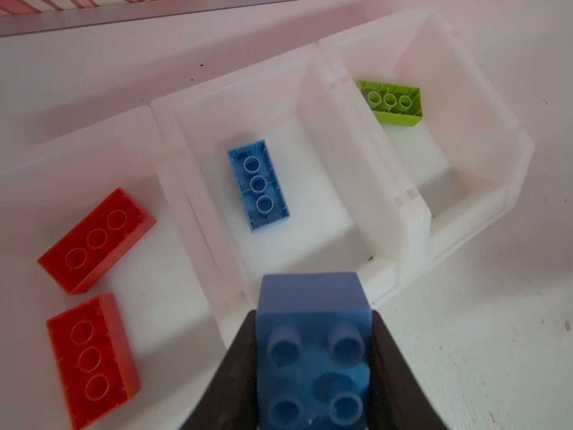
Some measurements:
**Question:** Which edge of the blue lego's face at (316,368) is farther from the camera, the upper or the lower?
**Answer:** lower

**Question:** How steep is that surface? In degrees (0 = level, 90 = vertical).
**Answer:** 26 deg

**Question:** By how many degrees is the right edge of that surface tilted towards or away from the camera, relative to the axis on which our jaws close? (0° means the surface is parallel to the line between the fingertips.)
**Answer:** away by 2 deg

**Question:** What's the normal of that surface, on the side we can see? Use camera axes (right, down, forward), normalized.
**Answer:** [-0.03, 0.27, -0.96]

